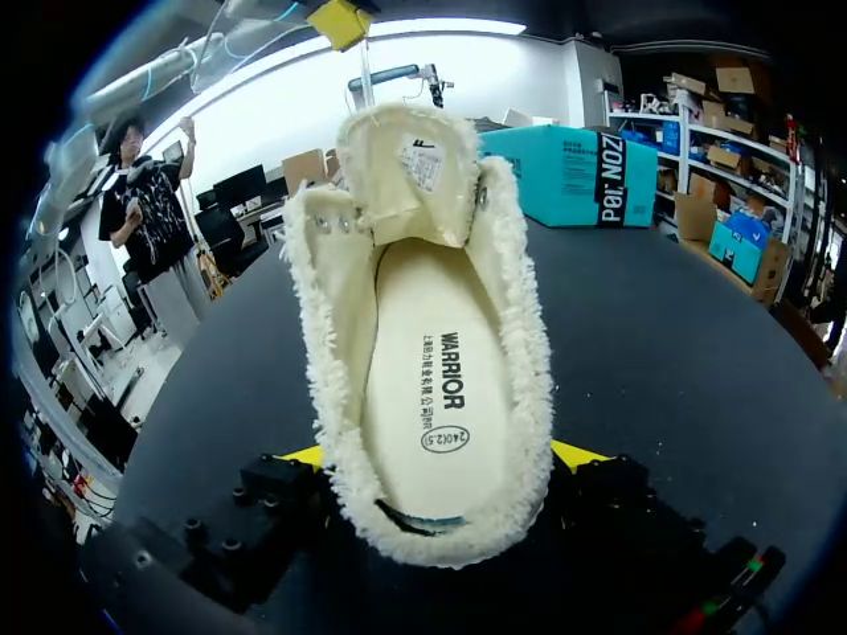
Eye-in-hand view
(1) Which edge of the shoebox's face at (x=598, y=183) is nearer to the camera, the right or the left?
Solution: the left edge
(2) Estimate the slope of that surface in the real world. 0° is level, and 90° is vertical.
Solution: 89°
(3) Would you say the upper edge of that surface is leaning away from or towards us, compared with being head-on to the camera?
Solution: towards us
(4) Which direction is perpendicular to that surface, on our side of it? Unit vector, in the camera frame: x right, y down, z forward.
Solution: [0.12, 0.56, -0.82]
